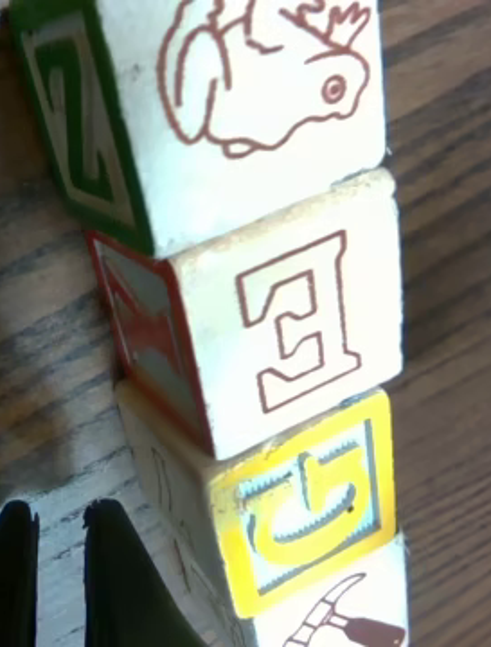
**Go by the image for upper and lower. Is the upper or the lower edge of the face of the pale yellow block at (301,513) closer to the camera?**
upper

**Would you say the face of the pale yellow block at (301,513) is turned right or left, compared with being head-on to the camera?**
right

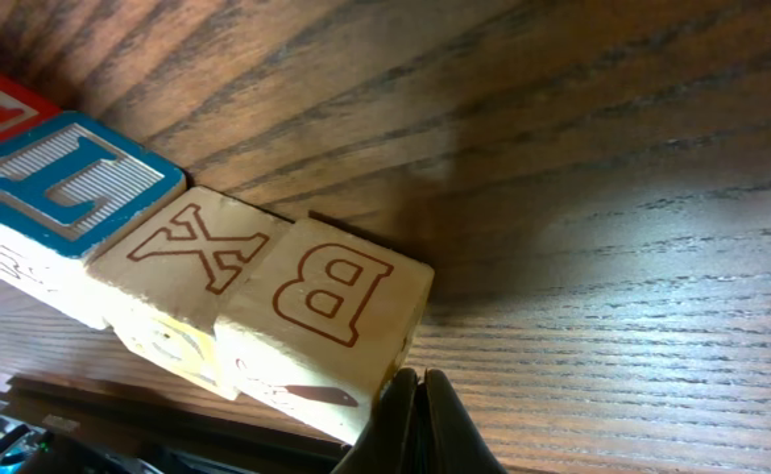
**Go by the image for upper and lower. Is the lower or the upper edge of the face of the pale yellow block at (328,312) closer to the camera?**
lower

